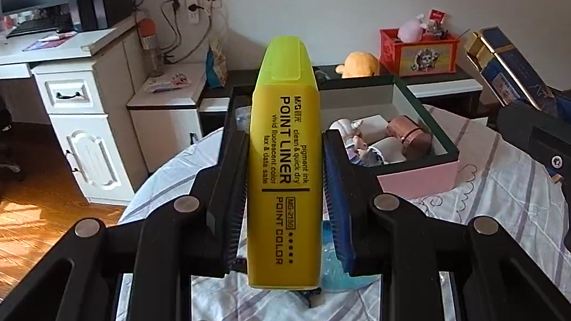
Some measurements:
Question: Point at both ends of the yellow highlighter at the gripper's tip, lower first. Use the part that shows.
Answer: (283,289) and (288,36)

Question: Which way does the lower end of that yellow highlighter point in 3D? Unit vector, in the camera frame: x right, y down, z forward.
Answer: (-0.02, 0.97, -0.25)

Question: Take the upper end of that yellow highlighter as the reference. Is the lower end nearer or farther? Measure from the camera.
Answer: nearer

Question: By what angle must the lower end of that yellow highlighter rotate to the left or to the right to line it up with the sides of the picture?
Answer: turn it 1° right

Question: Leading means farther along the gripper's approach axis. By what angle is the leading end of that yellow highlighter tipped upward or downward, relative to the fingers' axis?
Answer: 42° up

